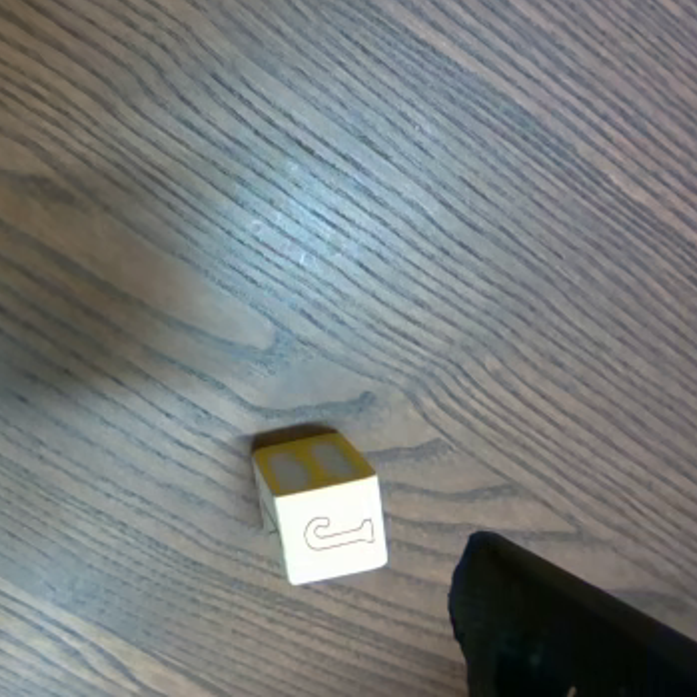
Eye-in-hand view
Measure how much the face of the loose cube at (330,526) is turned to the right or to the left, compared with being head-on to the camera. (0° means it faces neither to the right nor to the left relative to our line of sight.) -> 20 deg right
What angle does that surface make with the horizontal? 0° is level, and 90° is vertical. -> 1 deg
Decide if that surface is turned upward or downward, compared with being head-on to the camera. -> down
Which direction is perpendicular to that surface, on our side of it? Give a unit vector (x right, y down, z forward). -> (0.34, 0.28, -0.90)
